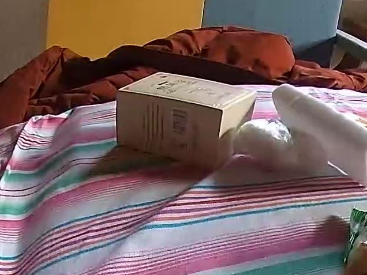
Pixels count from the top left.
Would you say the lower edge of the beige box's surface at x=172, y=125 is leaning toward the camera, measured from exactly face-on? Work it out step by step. Normal (right, down, forward): (-0.55, 0.36, -0.76)
Result: No.
